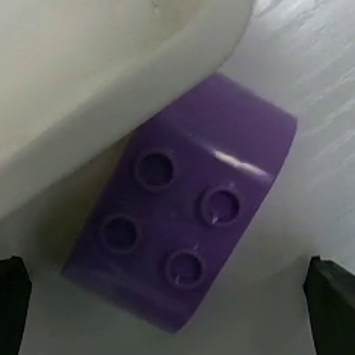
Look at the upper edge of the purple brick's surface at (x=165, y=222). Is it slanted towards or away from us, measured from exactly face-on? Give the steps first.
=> Normal (right, down, forward): [-0.04, 0.22, -0.98]
Result: towards us
